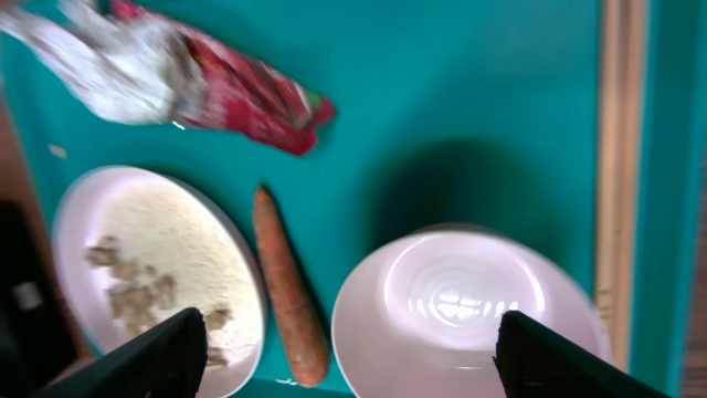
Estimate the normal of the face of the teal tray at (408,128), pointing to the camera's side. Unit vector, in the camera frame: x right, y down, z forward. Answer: x=-0.30, y=0.24, z=-0.92
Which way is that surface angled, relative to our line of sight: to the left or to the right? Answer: Left
